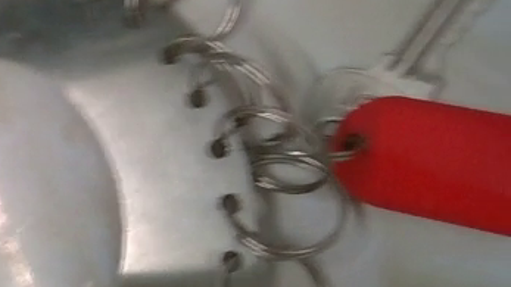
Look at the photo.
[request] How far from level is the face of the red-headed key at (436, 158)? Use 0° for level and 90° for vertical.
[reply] 8°
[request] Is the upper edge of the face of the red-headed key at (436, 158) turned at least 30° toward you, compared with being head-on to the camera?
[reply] nope
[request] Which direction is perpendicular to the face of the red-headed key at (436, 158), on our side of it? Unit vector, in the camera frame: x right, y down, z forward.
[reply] (0.03, -0.25, -0.97)
